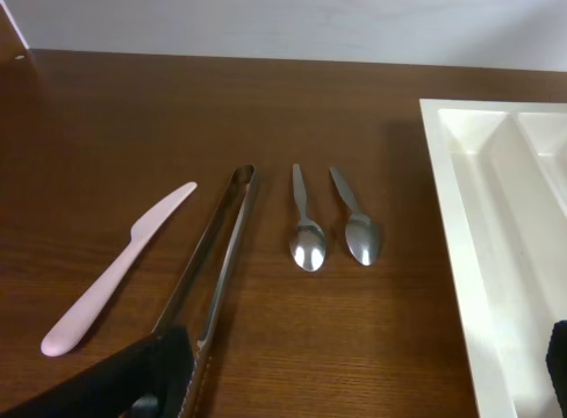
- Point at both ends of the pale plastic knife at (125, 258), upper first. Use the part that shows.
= (187, 177) and (49, 356)
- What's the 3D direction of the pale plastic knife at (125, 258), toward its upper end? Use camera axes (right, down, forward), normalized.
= [0.27, -0.66, 0.70]
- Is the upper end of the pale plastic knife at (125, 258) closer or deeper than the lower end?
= Deeper.
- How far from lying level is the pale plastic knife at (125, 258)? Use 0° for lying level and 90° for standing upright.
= 1°.
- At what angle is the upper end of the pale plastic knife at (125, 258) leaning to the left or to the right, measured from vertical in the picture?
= 38° to the right.
